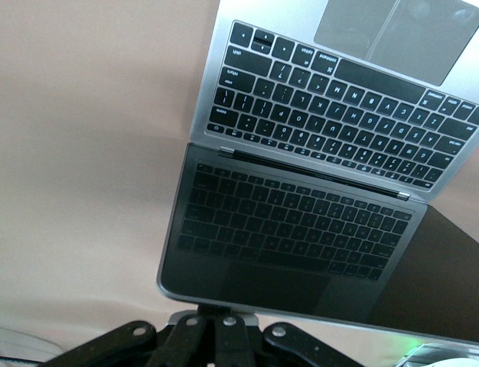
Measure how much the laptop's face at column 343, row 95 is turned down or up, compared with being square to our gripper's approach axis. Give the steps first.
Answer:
Normal (right, down, forward): (0.06, 0.54, -0.84)
Fingers: (-0.01, -0.08, 1.00)
Result: Down by 28°
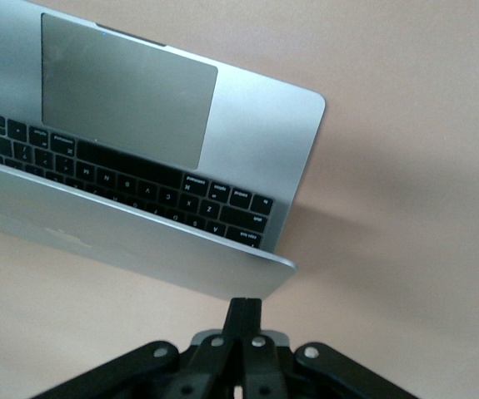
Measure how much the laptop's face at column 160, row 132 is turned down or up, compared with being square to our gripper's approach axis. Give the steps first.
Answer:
Normal (right, down, forward): (-0.18, 0.38, -0.91)
Fingers: (0.08, -0.11, 0.99)
Result: Down by 16°
